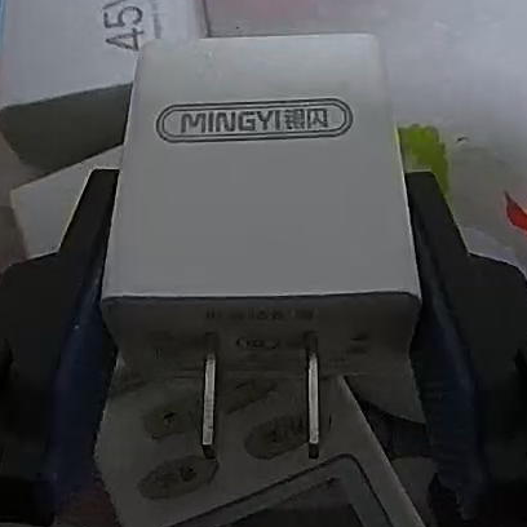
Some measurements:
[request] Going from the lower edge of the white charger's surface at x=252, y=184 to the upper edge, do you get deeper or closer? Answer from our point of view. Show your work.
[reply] Normal (right, down, forward): x=-0.05, y=-0.44, z=-0.90
Result: Deeper.
